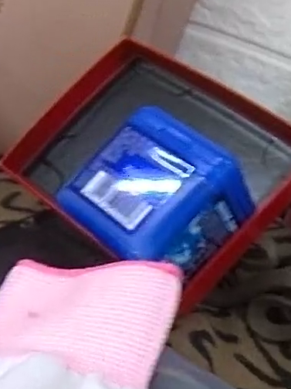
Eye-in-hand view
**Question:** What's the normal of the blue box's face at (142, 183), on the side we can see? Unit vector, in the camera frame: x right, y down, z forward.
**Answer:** (-0.33, -0.41, -0.85)

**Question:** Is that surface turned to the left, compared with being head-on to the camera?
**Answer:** Yes.

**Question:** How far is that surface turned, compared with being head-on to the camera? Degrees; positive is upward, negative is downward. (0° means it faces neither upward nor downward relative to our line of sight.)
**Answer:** 27

